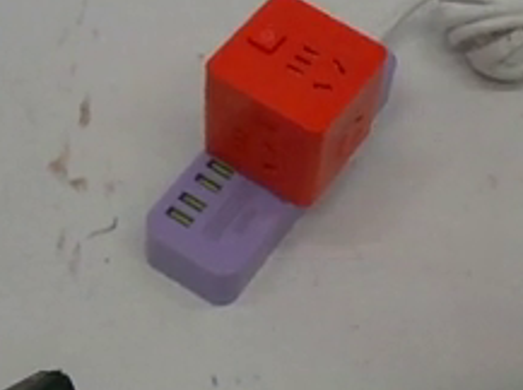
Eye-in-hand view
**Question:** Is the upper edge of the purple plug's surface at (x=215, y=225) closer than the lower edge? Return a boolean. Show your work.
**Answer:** Normal (right, down, forward): x=0.04, y=-0.48, z=-0.88
Result: False

